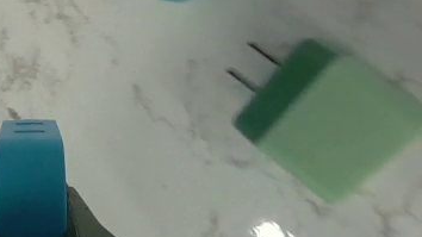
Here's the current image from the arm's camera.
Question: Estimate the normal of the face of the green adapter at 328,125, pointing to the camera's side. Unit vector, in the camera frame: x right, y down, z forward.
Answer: [-0.36, 0.13, -0.92]

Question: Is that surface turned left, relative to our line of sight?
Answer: yep

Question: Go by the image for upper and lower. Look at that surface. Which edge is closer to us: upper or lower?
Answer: upper

